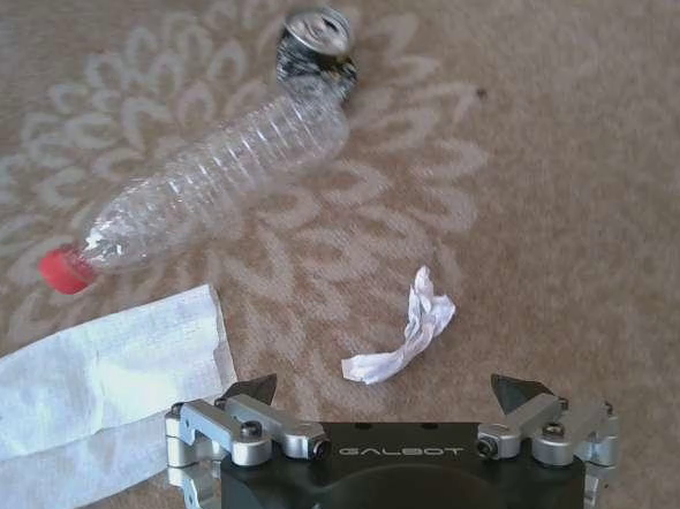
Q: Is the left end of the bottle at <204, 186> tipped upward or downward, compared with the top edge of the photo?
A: down
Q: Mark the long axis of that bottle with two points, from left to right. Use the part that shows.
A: <51, 285> and <342, 99>
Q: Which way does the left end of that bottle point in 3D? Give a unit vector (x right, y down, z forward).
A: [-0.83, 0.56, -0.09]
